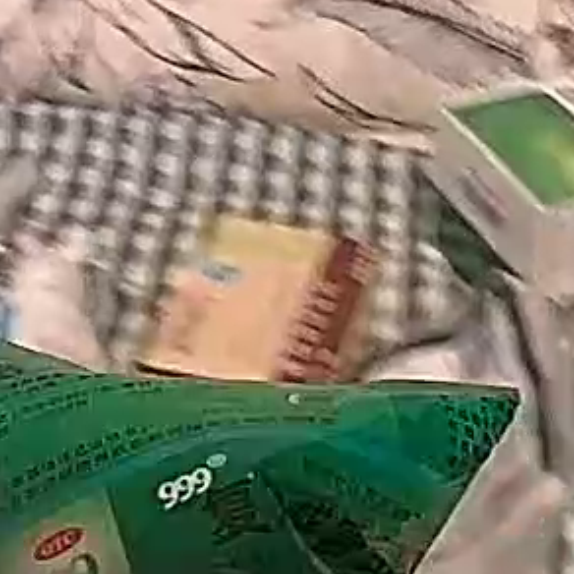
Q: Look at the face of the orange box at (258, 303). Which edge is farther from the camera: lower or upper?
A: the upper edge
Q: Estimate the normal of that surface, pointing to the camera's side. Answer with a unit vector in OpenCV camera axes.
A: x=0.02, y=-0.80, z=-0.60
